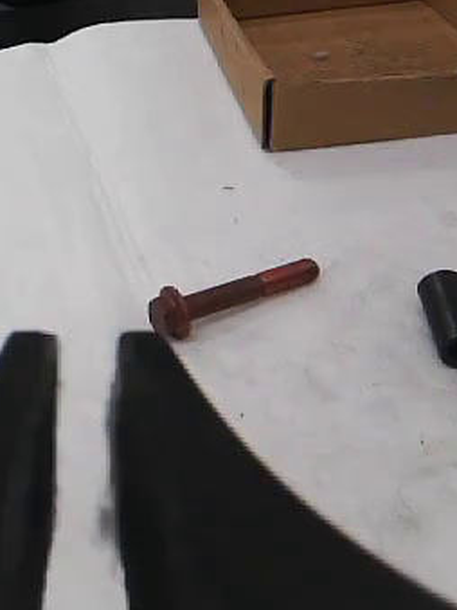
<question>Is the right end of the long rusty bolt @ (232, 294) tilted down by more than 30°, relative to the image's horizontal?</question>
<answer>No.</answer>
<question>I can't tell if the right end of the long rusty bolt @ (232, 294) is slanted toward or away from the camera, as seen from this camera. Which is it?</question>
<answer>Away.</answer>
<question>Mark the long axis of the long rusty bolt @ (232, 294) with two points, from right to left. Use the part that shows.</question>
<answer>(317, 266) and (150, 321)</answer>
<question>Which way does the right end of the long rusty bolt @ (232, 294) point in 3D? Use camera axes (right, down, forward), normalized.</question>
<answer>[0.80, -0.28, 0.53]</answer>
